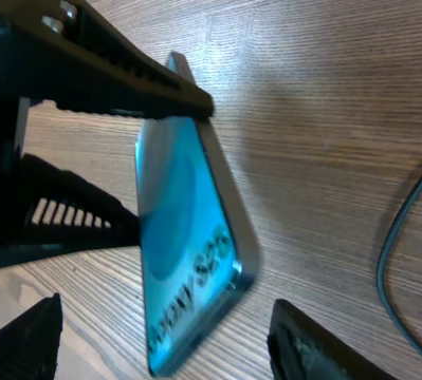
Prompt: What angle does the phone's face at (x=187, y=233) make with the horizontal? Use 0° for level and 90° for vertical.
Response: 33 degrees

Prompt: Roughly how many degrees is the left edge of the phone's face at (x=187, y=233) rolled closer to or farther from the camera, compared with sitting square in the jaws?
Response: farther by 68 degrees

